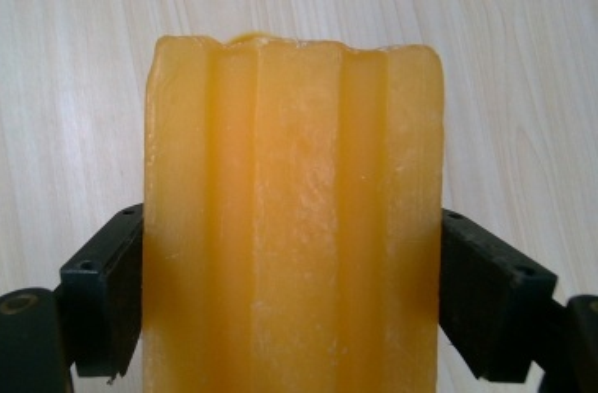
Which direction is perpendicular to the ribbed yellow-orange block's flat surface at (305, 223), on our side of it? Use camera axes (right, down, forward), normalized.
x=0.13, y=0.00, z=-0.99

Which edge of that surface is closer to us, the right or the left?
the left edge

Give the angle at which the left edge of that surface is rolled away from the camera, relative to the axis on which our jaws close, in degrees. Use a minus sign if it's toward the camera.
1

